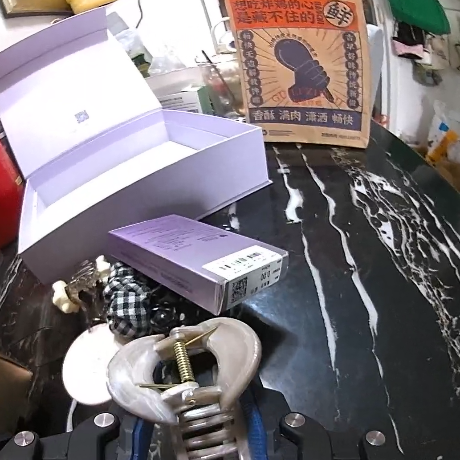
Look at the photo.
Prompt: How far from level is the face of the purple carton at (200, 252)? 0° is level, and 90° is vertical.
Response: 23°

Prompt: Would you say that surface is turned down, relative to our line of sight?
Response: nope

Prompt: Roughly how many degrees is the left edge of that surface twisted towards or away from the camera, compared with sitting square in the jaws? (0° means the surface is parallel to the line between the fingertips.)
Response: 0°

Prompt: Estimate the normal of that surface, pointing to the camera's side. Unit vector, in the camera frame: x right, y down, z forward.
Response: x=0.04, y=-0.94, z=-0.32

